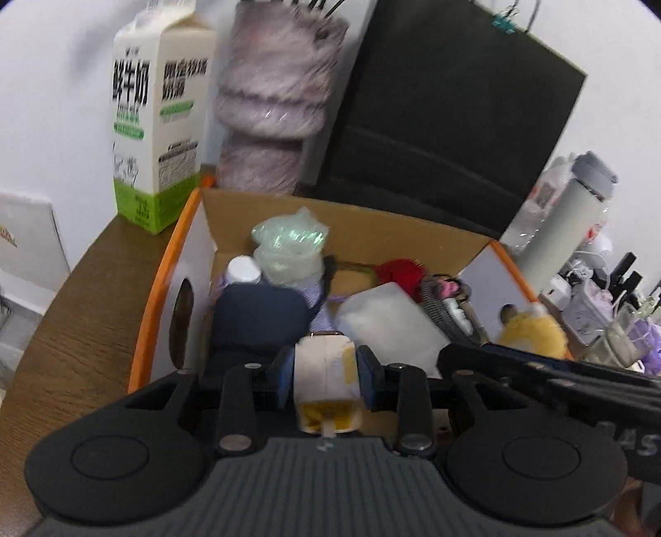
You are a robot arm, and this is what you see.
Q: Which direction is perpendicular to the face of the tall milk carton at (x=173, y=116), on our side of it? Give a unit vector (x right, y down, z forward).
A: x=0.89, y=0.44, z=-0.13
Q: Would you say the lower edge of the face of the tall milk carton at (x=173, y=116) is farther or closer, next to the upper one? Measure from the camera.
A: farther
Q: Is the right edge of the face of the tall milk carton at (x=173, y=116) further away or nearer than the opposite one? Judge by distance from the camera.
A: further away
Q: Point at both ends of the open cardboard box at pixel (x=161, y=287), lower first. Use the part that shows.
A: (x=134, y=395) and (x=201, y=183)
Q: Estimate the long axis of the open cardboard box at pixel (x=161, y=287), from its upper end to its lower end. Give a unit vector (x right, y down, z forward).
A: x=0.14, y=0.68, z=-0.72
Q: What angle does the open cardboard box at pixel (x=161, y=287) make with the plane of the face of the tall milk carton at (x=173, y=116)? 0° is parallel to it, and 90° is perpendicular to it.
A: 31 degrees
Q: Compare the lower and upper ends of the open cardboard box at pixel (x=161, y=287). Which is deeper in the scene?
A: upper
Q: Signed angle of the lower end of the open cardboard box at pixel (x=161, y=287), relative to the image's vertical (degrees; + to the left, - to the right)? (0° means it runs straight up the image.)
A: 17
